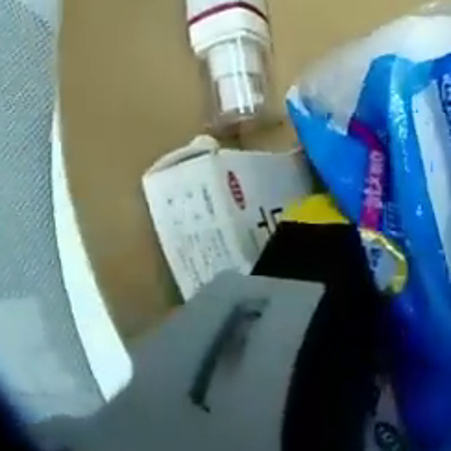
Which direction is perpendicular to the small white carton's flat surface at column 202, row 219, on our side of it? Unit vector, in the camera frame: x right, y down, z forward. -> x=-0.59, y=0.14, z=-0.80
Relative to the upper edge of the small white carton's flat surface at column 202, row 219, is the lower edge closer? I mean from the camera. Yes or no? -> No.
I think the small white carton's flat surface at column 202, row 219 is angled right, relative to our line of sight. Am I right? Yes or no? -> No.
